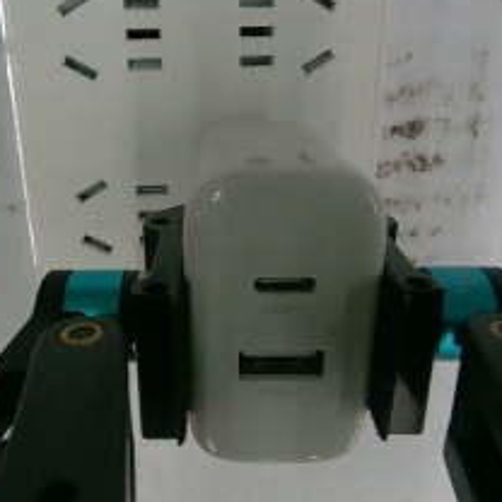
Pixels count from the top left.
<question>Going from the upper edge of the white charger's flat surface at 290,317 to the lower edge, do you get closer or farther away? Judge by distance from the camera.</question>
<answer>Farther away.</answer>
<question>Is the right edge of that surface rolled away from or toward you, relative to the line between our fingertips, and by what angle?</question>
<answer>2° away.</answer>
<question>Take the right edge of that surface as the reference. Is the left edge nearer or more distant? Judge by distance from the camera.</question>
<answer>Nearer.</answer>
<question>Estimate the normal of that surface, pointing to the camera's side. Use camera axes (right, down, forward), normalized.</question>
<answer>x=0.11, y=0.33, z=-0.94</answer>
